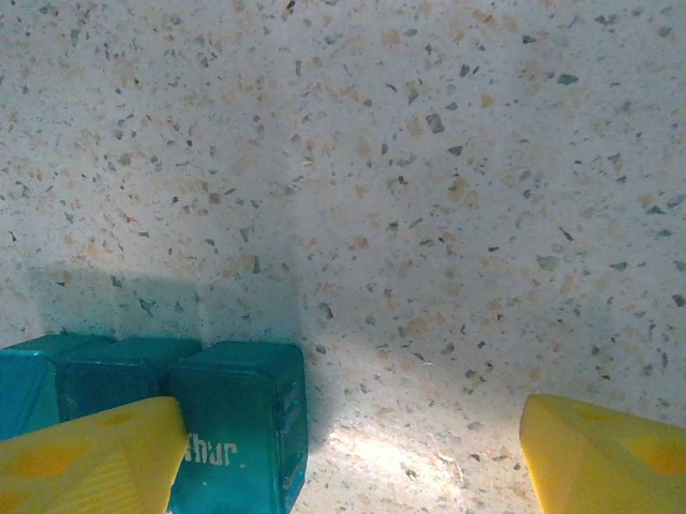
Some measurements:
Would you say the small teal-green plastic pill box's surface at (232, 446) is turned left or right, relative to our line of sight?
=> Left
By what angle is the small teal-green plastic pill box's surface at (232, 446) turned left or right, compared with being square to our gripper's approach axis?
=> 11 degrees left
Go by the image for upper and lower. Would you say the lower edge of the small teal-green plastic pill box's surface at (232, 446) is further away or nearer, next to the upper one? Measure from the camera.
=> Further away
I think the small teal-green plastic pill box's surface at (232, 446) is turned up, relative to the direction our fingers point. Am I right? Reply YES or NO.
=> YES
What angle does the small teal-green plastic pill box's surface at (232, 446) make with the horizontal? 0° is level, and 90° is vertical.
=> 3 degrees
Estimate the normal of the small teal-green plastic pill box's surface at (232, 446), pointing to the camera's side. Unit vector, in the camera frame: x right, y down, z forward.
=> (-0.19, 0.12, -0.97)
